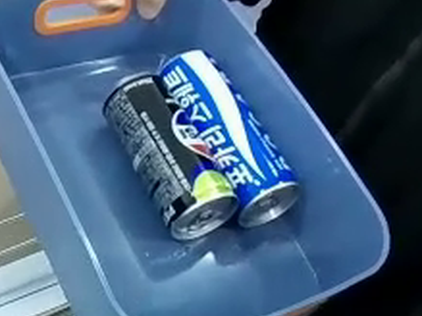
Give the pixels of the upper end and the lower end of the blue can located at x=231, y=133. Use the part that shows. x=178, y=53 and x=281, y=214
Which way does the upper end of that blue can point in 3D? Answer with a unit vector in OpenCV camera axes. [-0.47, -0.79, 0.39]
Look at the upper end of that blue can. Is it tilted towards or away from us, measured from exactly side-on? away
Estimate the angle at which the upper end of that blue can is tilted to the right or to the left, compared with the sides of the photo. 33° left
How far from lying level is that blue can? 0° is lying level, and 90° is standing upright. 5°
